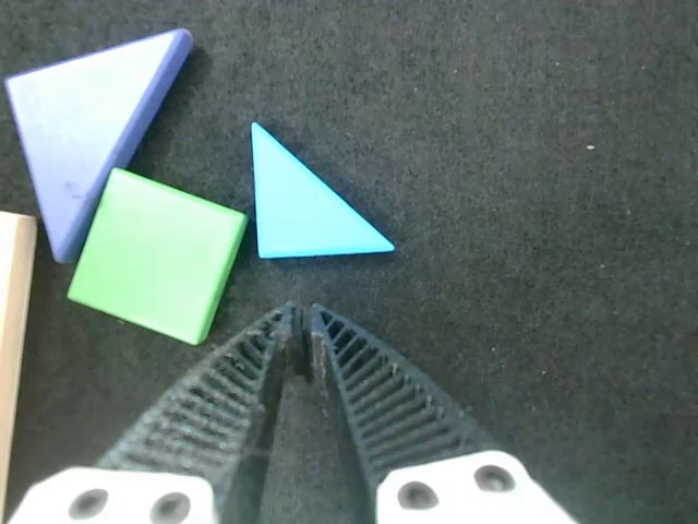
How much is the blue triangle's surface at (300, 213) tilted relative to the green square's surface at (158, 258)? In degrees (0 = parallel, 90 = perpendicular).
1 degree
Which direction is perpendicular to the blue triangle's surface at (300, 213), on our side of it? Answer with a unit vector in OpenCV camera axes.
[0.00, 0.04, -1.00]
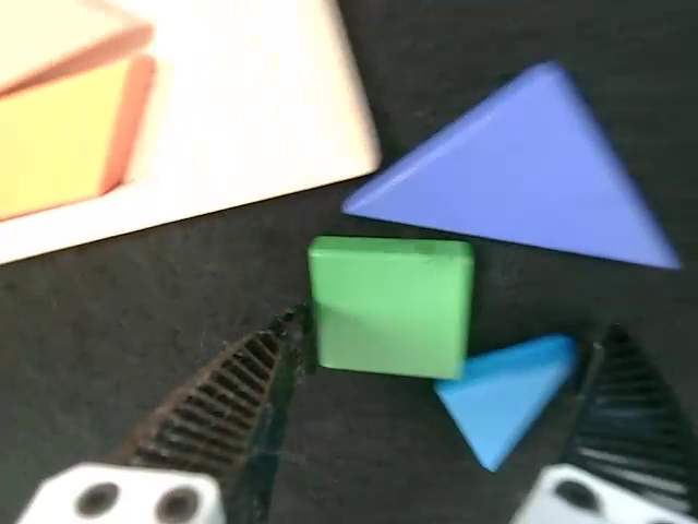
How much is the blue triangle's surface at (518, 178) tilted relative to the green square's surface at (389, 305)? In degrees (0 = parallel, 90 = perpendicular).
2 degrees
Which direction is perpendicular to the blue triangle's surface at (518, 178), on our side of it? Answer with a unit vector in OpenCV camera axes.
[-0.10, 0.50, -0.86]
